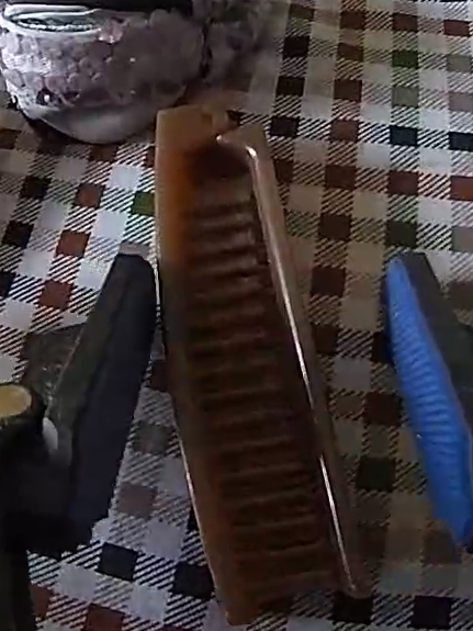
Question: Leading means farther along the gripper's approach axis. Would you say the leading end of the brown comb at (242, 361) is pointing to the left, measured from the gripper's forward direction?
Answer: Yes

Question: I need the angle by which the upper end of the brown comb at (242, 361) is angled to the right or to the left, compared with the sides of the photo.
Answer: 11° left

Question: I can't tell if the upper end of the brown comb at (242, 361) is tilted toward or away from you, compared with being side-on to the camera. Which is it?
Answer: Away

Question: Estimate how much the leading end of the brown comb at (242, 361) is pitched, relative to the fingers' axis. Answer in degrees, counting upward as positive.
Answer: 36

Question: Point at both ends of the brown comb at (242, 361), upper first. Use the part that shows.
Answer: (197, 104) and (295, 613)

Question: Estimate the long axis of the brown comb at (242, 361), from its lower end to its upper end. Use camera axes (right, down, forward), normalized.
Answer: [-0.17, -0.92, 0.36]

